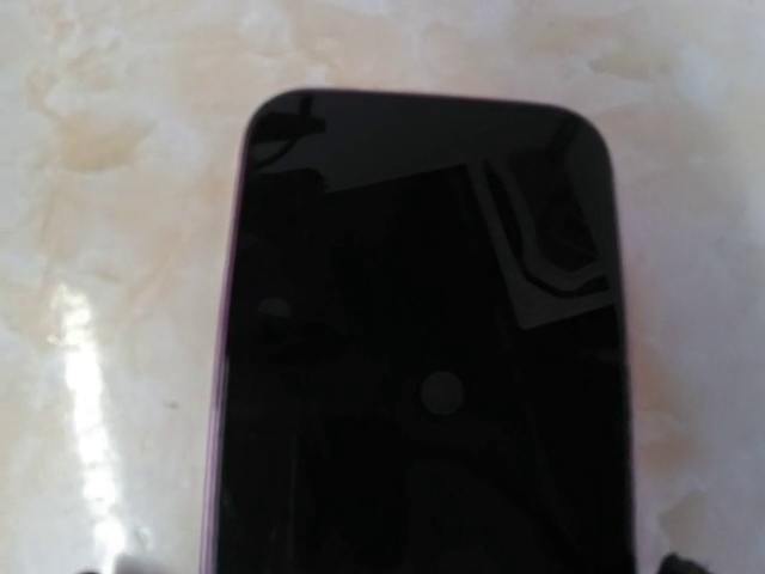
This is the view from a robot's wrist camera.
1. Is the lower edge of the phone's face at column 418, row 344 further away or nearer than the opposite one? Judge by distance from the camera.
nearer
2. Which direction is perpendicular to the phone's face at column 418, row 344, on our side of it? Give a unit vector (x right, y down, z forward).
[0.05, -0.25, -0.97]
